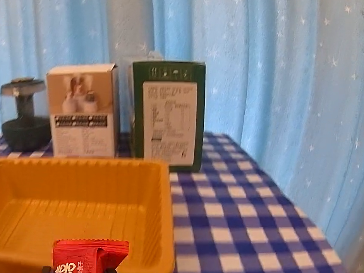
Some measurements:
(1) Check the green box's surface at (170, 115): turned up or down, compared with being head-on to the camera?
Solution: down
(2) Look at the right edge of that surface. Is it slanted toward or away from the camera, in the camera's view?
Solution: away
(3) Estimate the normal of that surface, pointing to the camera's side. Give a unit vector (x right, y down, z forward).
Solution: [0.22, 0.30, -0.93]
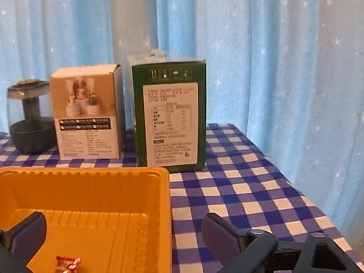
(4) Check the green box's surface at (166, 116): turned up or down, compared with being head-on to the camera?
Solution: down
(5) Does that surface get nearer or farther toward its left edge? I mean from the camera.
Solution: nearer
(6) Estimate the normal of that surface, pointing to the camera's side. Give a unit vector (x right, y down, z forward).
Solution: [0.20, 0.35, -0.91]
